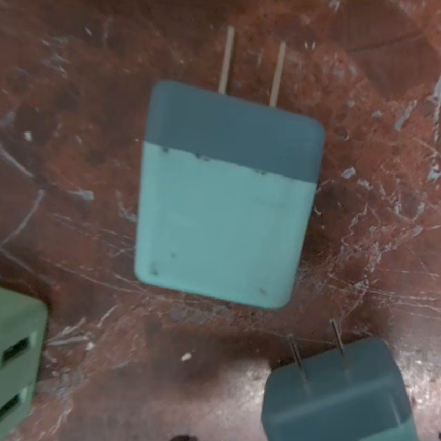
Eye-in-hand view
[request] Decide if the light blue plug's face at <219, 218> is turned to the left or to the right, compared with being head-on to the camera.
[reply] Left.
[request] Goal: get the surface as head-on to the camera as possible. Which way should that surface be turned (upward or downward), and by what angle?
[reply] Turn it up by 9°.
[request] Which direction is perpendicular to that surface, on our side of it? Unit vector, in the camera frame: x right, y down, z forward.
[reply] x=-0.21, y=0.16, z=-0.96
